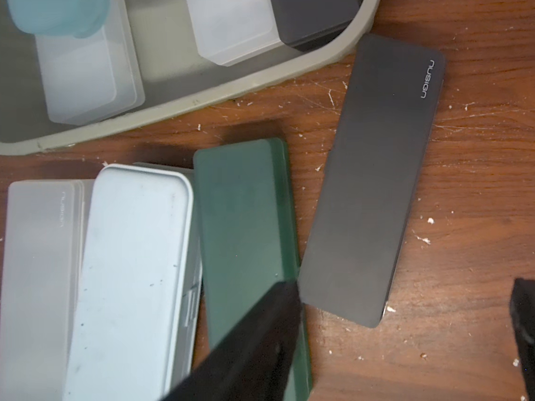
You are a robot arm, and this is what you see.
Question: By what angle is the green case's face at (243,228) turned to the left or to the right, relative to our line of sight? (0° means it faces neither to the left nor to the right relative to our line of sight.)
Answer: left by 31°

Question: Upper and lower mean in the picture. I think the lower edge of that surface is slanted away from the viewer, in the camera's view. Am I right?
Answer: yes

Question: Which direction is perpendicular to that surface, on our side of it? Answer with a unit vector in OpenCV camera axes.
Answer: (-0.46, 0.12, -0.88)

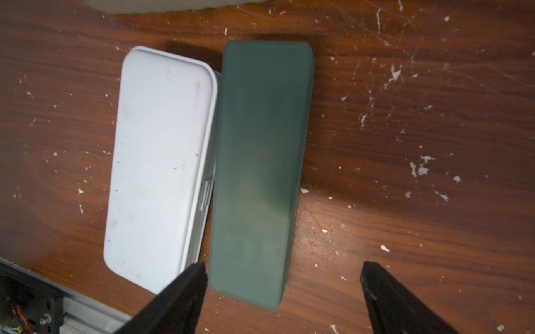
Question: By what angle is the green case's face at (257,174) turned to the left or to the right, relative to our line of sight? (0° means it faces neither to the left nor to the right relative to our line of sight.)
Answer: left by 18°

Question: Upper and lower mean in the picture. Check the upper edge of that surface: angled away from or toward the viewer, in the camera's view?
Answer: toward

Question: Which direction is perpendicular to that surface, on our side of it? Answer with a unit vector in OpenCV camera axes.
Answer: (-0.25, 0.10, -0.96)

